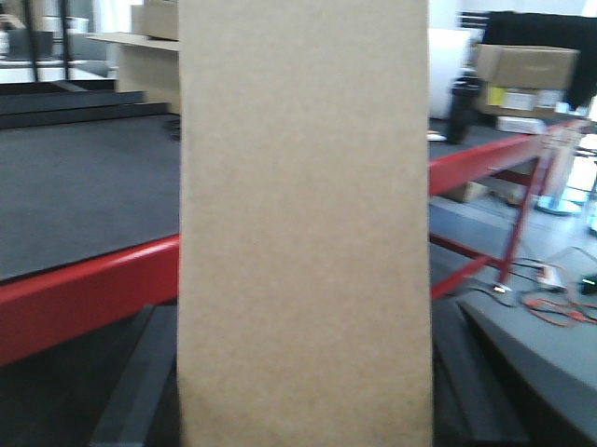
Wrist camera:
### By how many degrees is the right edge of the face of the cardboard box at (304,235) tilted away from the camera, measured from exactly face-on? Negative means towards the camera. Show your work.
Normal (right, down, forward): x=0.02, y=0.02, z=-1.00
Result: 2

